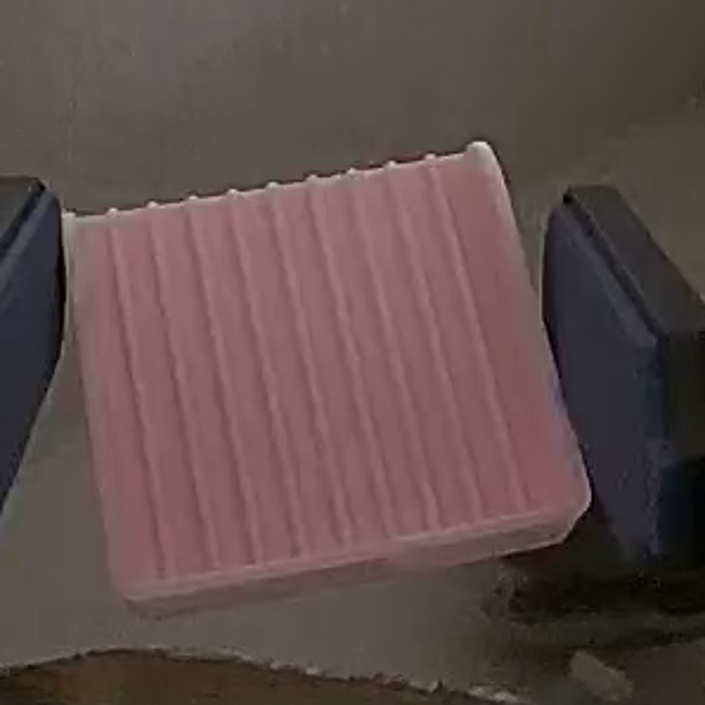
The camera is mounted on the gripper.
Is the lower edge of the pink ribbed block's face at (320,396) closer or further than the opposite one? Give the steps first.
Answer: Normal (right, down, forward): [-0.01, -0.27, -0.96]
Result: Closer
